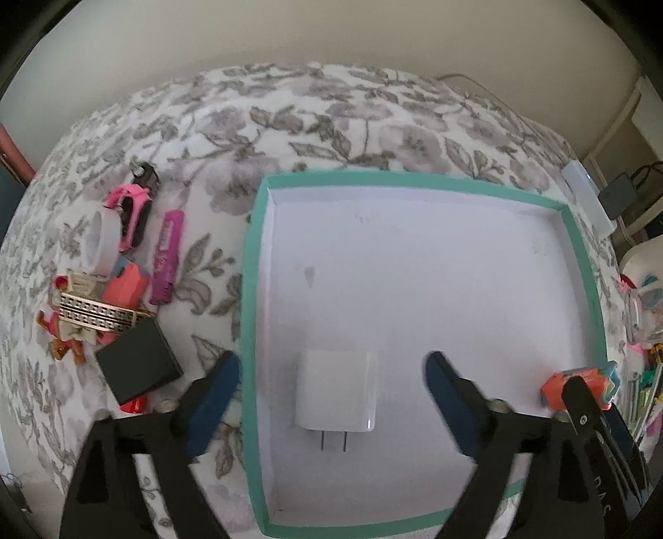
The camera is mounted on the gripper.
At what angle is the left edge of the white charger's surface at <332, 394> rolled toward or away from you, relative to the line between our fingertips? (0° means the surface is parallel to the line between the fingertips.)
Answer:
0 degrees
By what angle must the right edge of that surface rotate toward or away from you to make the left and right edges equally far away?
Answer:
turn it toward me by 2 degrees
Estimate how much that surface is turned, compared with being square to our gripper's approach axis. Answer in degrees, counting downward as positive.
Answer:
-34
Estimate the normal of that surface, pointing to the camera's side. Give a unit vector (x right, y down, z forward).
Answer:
(0.02, -0.37, -0.93)
